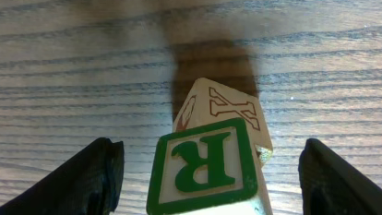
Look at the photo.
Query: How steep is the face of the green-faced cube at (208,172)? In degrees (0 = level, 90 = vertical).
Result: 88 degrees.
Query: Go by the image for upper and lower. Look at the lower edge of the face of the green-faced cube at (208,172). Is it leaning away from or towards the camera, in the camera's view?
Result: Towards.
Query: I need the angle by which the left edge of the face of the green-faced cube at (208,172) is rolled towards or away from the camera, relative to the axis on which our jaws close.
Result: 18 degrees away.
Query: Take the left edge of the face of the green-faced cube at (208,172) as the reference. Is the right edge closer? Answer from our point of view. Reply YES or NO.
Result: YES
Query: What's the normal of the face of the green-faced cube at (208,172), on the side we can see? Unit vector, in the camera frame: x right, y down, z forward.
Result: (-0.33, -0.74, -0.59)
